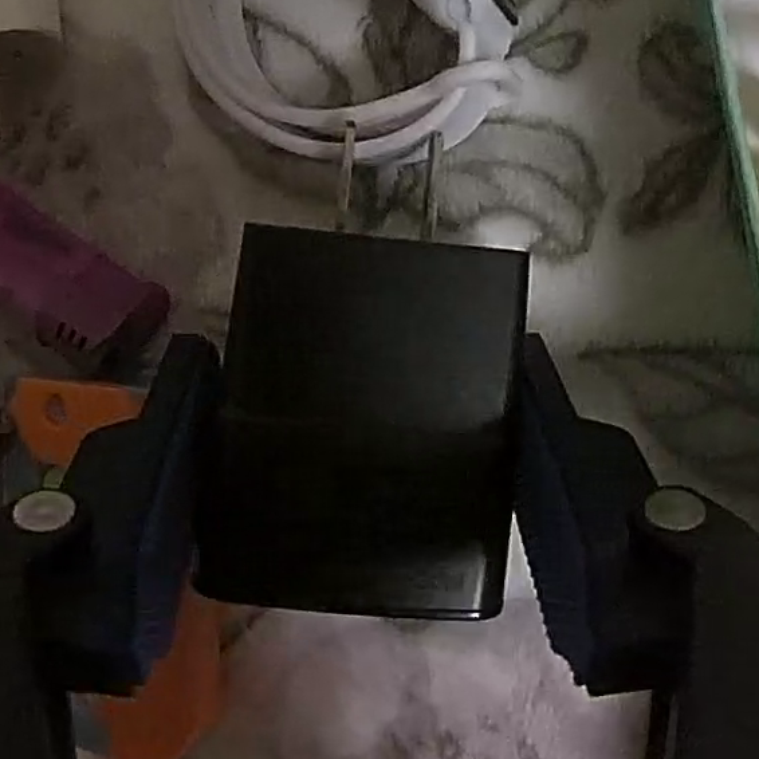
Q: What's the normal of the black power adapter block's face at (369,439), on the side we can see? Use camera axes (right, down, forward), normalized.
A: x=0.19, y=0.06, z=-0.98
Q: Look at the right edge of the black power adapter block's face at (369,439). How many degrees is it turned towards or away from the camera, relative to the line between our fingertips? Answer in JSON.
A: {"direction": "away", "degrees": 8}
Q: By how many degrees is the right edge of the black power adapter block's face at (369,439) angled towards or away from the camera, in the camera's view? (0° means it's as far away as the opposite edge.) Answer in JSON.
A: {"direction": "away", "degrees": 10}
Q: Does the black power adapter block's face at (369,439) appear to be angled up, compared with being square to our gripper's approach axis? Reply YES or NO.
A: YES
